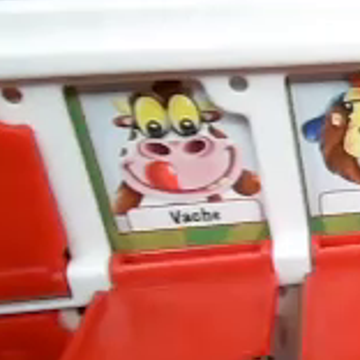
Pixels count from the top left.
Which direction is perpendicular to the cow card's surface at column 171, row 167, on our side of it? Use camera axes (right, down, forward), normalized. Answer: x=-0.17, y=0.44, z=-0.88
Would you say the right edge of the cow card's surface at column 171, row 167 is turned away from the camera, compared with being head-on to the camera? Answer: nope
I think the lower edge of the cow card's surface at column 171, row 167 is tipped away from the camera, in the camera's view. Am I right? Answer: yep
